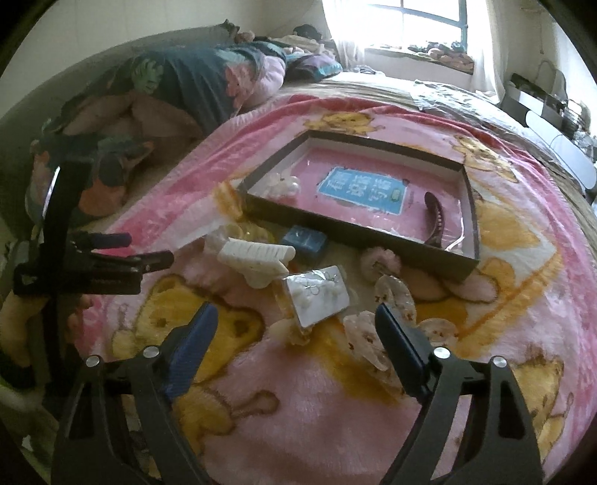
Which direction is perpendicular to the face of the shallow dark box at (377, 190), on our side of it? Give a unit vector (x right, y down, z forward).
x=-0.09, y=-0.66, z=-0.74
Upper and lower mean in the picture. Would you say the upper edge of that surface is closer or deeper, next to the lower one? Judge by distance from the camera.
deeper
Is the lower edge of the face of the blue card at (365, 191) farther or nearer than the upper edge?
nearer
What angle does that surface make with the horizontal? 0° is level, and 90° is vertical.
3 deg
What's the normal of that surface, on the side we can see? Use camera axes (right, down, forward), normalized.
x=-0.11, y=-0.64, z=-0.76
